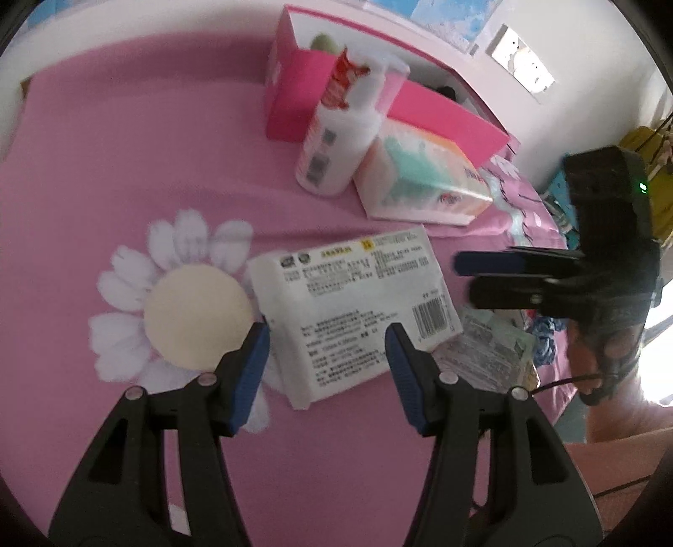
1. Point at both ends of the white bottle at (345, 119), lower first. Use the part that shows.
(313, 193) and (379, 49)
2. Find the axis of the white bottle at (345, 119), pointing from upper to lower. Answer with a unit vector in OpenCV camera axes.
[-0.36, 0.50, 0.79]
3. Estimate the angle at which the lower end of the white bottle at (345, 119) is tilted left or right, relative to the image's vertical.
left by 25°
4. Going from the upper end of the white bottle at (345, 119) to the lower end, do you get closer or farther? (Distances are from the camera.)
farther
